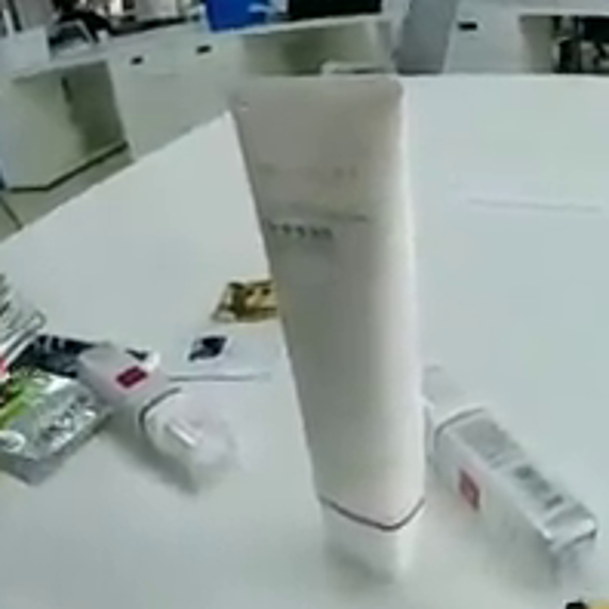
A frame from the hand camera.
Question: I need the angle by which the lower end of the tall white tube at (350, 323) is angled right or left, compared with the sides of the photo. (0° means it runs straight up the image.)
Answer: Right by 7°

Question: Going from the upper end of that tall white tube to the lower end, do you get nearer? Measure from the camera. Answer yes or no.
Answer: No

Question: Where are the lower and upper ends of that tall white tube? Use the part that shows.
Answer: (373, 578) and (312, 70)

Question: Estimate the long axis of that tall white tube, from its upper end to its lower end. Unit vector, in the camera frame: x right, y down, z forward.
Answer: x=0.14, y=0.89, z=0.43

